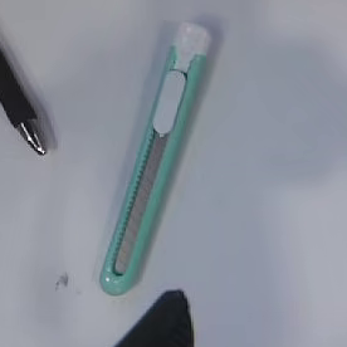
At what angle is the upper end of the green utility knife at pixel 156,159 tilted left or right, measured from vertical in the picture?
right by 18°
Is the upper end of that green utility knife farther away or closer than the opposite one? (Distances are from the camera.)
closer
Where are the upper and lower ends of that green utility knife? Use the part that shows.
198,26 and 113,295
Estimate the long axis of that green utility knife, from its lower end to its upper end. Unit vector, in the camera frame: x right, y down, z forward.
x=0.30, y=-0.94, z=-0.17
